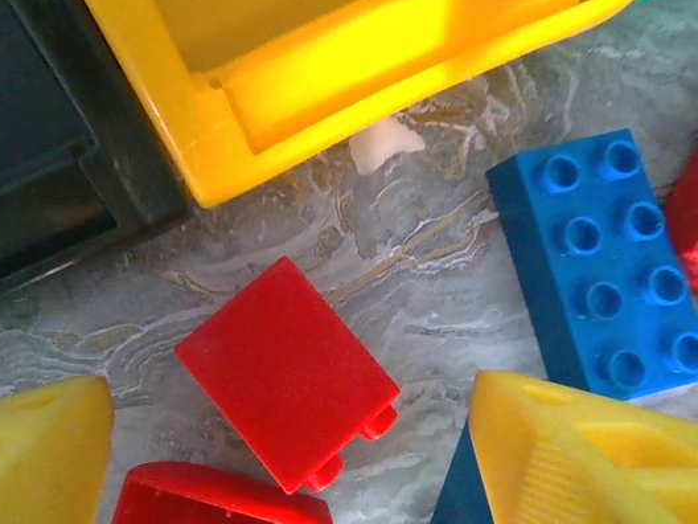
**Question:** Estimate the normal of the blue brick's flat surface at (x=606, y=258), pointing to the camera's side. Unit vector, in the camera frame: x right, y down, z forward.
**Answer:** (0.11, -0.07, -0.99)

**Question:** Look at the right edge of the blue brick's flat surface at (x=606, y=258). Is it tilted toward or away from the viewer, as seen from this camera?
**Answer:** away from the viewer

